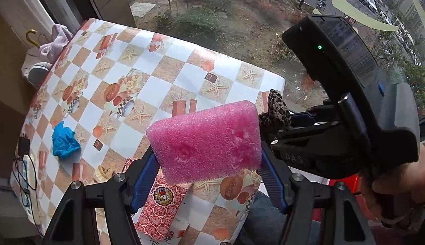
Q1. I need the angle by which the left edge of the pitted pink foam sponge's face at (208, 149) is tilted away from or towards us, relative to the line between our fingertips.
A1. Away from us by 1 degree.

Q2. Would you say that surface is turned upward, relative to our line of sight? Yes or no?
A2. No.

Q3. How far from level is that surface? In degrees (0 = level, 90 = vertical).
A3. 31 degrees.

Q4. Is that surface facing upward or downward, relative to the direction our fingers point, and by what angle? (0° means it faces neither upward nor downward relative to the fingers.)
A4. Upward by 7 degrees.

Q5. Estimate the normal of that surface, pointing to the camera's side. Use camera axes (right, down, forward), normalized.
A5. x=0.02, y=0.26, z=-0.97

